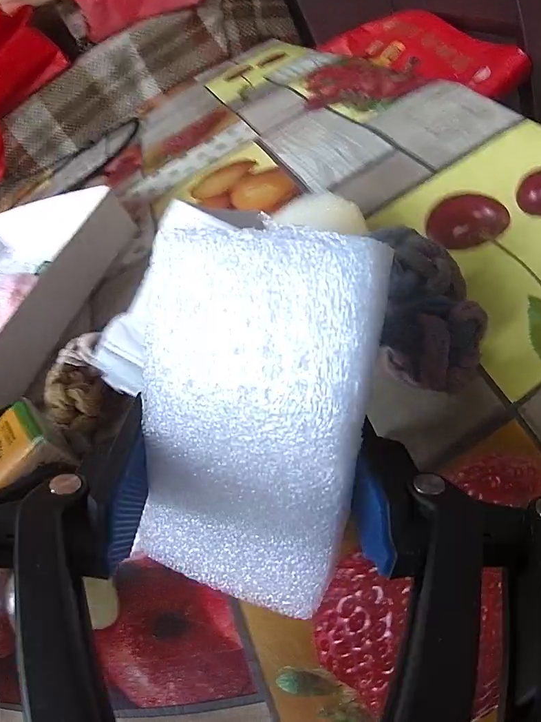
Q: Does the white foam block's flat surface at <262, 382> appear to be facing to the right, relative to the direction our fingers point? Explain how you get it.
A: Normal (right, down, forward): [-0.31, 0.17, -0.94]
Fingers: [-0.06, -0.41, 0.91]
Result: no
